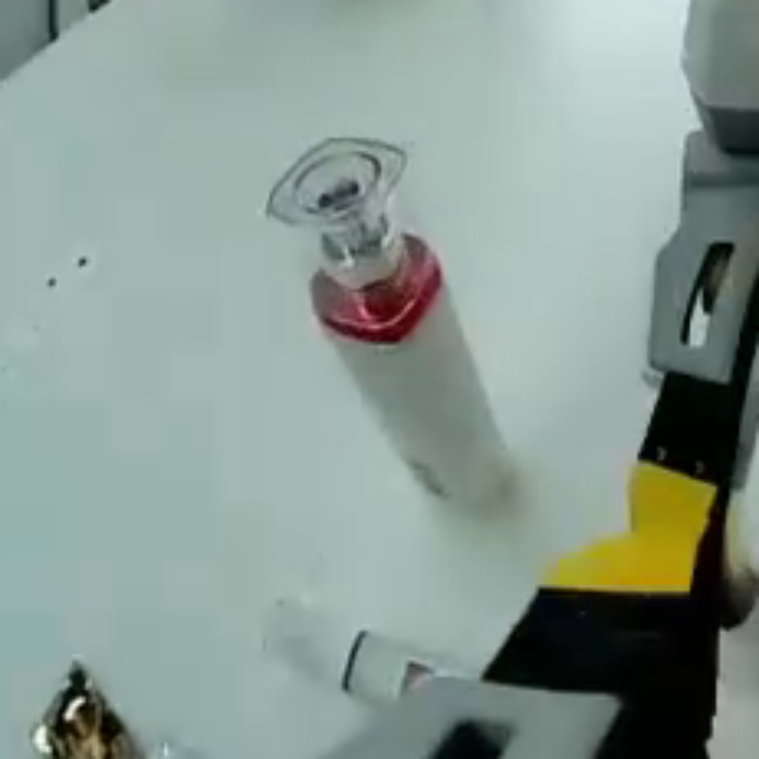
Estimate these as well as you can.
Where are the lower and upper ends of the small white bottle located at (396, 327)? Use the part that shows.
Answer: (487, 502) and (323, 142)
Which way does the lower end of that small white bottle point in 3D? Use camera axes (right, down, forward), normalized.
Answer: [0.36, 0.66, 0.66]
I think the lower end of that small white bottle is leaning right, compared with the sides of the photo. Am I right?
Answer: yes
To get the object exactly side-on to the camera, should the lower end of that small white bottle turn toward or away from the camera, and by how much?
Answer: turn it 42 degrees toward the camera
